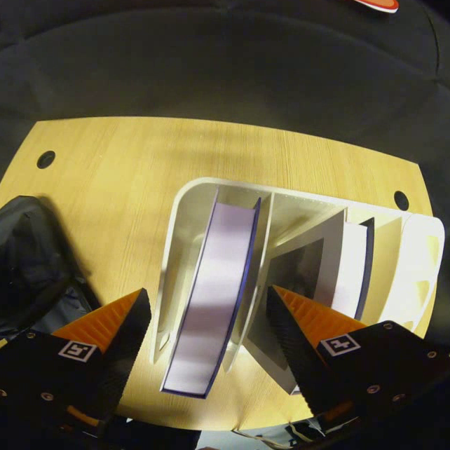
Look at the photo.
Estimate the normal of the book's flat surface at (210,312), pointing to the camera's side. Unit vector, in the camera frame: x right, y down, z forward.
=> [0.04, -0.23, -0.97]
